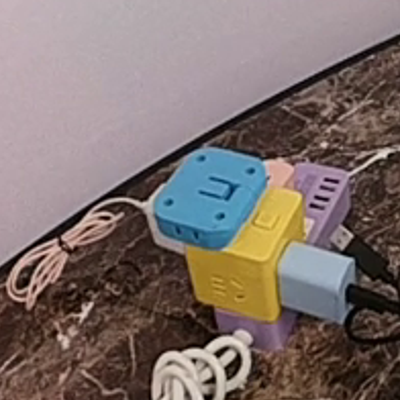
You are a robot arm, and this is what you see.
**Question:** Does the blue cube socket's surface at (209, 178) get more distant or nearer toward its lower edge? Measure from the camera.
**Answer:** Nearer

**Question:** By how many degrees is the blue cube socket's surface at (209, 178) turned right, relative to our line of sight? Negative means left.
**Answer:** -9

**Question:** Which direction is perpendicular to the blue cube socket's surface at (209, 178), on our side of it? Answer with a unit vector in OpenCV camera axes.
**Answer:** x=-0.13, y=-0.70, z=-0.70

